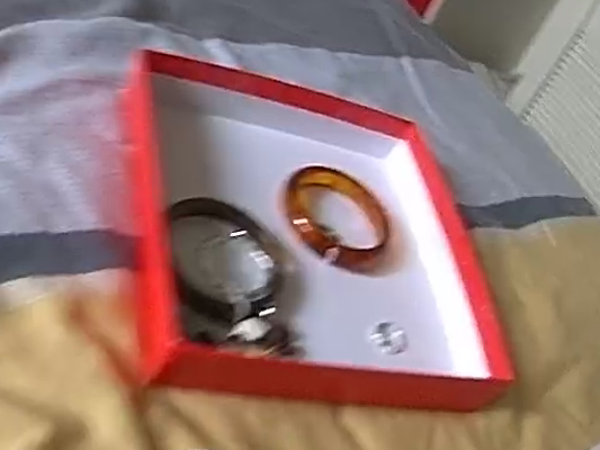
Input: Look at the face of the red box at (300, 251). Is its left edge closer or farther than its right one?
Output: Closer.
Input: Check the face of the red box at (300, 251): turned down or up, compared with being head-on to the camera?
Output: Up.
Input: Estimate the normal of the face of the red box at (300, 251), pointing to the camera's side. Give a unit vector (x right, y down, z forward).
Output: (0.48, -0.63, -0.61)
